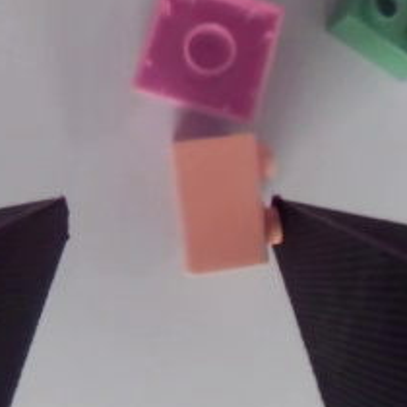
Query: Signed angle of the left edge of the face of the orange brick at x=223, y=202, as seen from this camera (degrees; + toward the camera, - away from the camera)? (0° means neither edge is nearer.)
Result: 5
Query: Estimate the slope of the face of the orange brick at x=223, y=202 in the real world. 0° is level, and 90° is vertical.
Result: 2 degrees
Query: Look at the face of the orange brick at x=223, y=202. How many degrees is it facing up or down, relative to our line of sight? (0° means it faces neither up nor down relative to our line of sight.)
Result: 9 degrees down
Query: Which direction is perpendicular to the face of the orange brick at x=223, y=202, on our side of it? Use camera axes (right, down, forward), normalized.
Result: (0.04, 0.16, -0.99)
